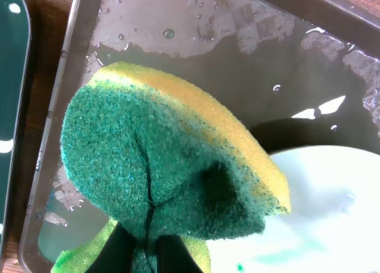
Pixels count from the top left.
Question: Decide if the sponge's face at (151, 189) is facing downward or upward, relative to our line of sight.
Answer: downward

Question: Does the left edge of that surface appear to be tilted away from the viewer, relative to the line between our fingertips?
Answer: yes

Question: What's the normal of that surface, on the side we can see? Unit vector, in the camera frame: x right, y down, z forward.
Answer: x=0.00, y=0.09, z=-1.00

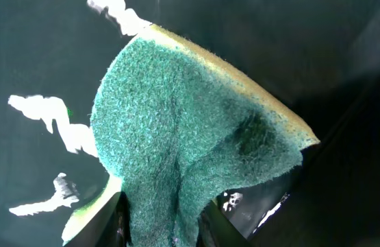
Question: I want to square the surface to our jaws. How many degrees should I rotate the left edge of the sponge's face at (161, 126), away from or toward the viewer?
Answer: turn it 4 degrees toward the viewer

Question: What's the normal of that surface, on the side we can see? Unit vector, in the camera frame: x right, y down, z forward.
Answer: x=0.06, y=0.30, z=-0.95

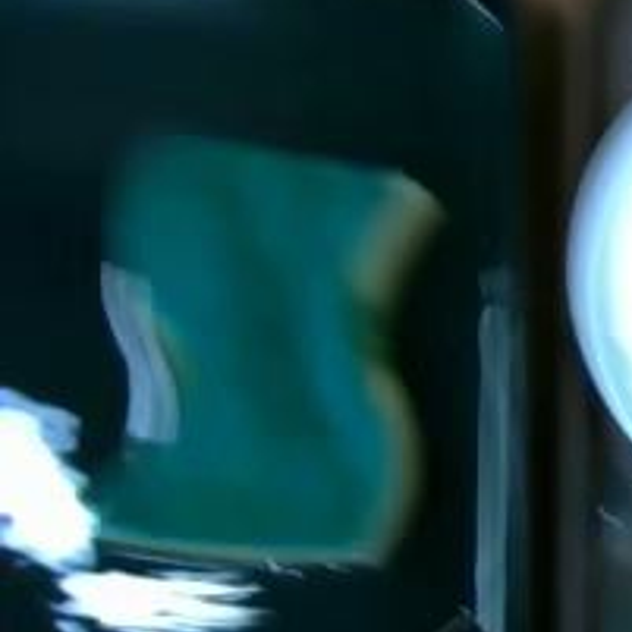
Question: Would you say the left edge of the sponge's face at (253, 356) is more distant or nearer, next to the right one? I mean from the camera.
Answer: more distant

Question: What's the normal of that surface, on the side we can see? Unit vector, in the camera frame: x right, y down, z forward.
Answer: x=-0.23, y=-0.26, z=-0.94

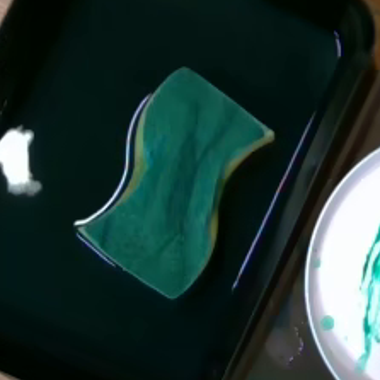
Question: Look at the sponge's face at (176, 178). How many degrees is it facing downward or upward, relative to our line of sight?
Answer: 5 degrees upward

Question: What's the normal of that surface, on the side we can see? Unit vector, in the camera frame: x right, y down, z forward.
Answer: x=0.03, y=-0.06, z=-1.00

